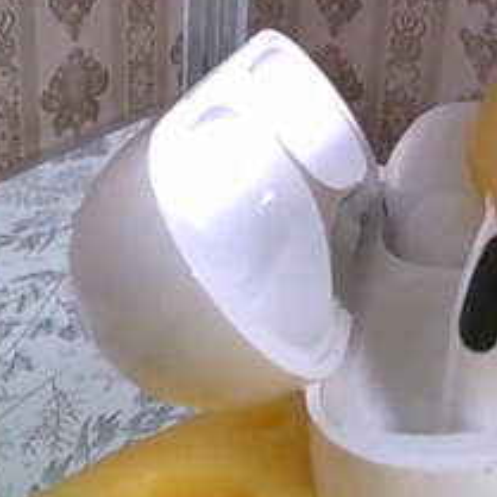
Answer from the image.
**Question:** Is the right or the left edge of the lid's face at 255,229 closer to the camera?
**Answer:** Left.

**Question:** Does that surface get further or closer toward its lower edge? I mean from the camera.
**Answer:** Closer.

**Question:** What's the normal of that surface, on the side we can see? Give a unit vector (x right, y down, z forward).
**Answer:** (0.74, -0.50, -0.44)

